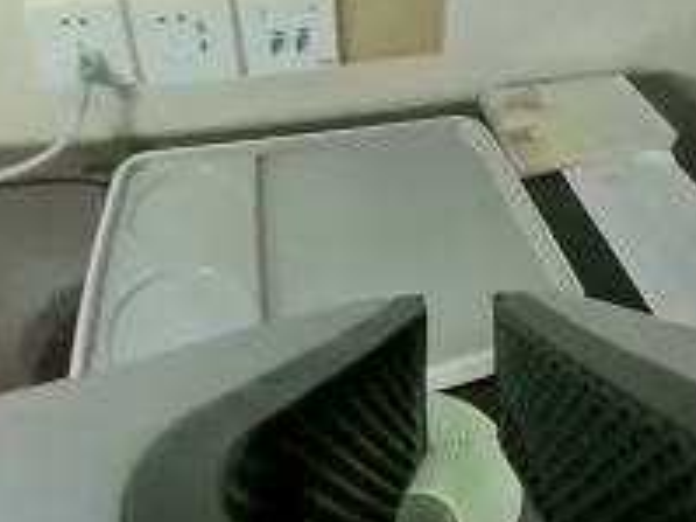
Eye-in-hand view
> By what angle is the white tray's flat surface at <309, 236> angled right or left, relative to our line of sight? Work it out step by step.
Normal (right, down, forward): [-0.02, -0.60, -0.80]
Result: 4° left
